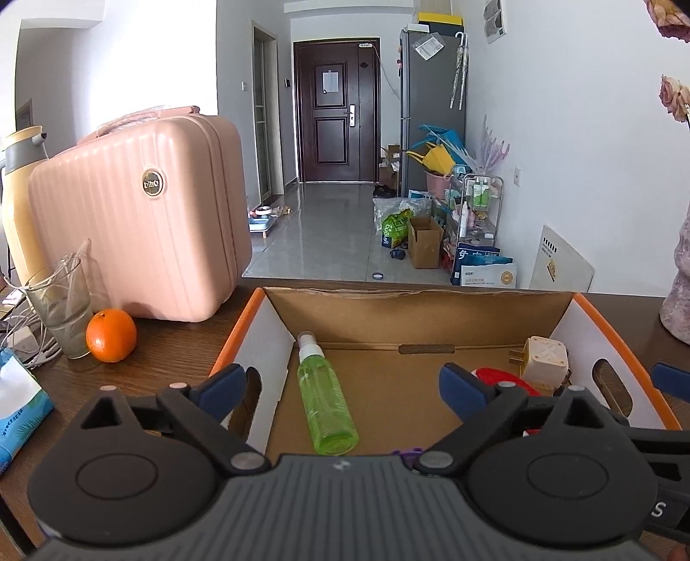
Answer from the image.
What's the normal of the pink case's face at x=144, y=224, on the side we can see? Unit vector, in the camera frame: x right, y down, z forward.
[-0.04, 0.50, -0.87]
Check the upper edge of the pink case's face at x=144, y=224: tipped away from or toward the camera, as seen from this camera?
Toward
